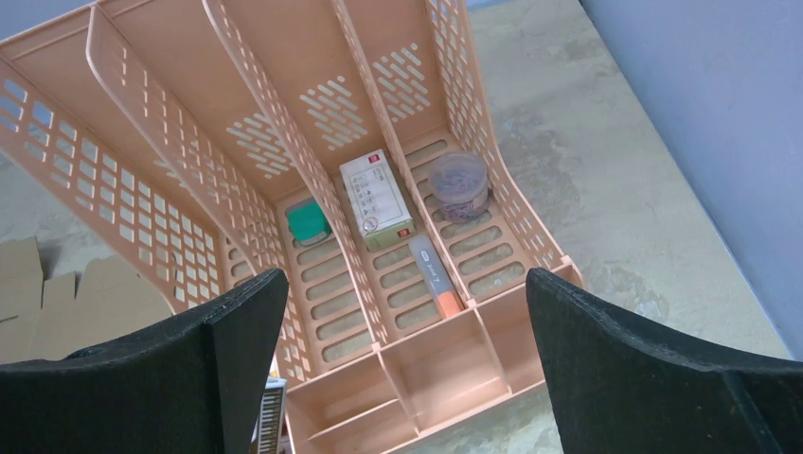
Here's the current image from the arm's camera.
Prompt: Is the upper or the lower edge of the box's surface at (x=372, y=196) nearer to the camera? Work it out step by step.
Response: Normal (right, down, forward): (-0.24, -0.51, -0.83)
Result: lower

